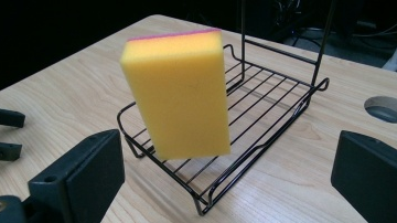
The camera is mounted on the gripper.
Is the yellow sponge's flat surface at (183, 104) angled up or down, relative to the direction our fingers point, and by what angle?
Down by 28 deg.
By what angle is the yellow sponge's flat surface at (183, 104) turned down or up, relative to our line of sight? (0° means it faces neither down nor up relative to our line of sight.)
Down by 39 deg.
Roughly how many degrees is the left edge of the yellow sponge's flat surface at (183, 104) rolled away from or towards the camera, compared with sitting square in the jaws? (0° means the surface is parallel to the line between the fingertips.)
0 deg.
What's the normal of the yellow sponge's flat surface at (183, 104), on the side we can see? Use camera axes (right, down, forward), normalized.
(-0.03, 0.65, -0.76)
